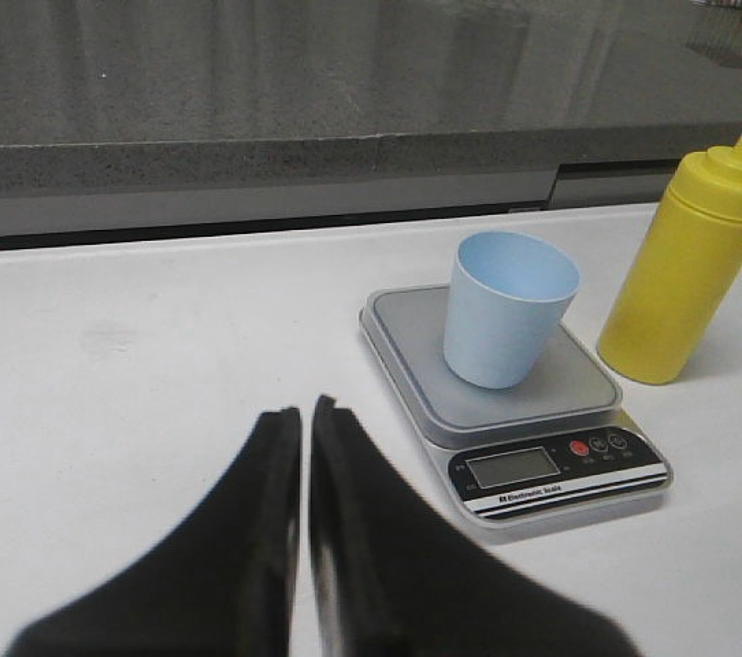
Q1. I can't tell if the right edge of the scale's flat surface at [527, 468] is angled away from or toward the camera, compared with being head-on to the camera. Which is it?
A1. away from the camera

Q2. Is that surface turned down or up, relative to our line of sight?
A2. up

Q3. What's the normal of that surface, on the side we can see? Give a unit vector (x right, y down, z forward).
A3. x=0.18, y=-0.69, z=-0.70

